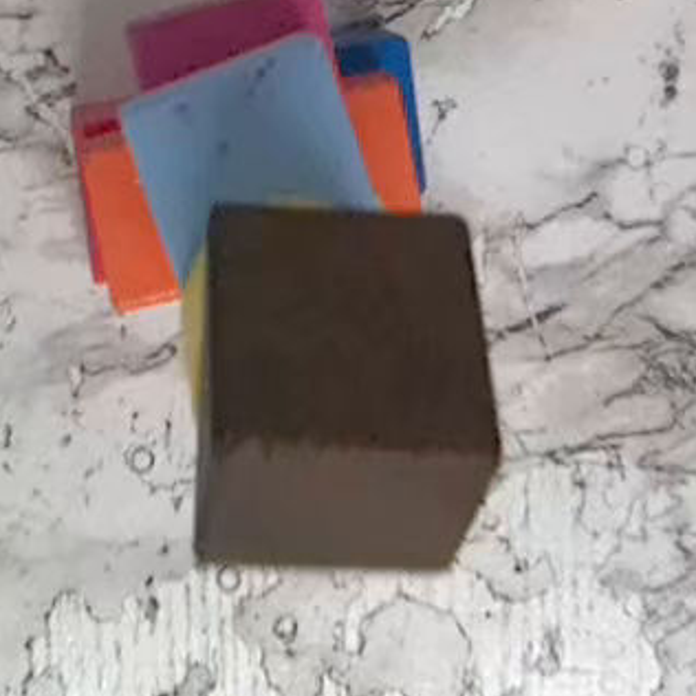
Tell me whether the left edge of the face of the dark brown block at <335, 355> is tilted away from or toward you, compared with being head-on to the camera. Toward.
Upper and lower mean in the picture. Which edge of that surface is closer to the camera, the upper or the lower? Lower.
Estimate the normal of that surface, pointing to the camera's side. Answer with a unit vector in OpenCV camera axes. [0.17, -0.47, -0.87]
